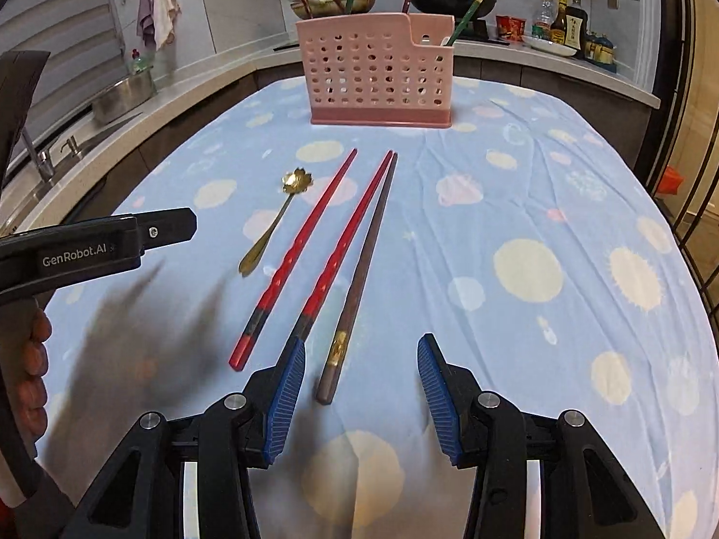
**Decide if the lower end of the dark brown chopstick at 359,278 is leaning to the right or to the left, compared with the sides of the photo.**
left

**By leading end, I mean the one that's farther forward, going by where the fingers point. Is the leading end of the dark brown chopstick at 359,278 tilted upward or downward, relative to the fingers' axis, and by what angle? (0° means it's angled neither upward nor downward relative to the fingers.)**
35° up

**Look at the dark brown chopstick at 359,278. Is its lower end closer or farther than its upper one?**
closer

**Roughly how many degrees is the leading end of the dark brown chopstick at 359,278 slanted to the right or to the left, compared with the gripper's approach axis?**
15° right

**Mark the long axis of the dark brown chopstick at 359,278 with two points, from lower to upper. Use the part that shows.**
322,404 and 396,152

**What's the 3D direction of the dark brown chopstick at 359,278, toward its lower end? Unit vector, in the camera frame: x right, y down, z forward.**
(-0.22, 0.74, -0.63)

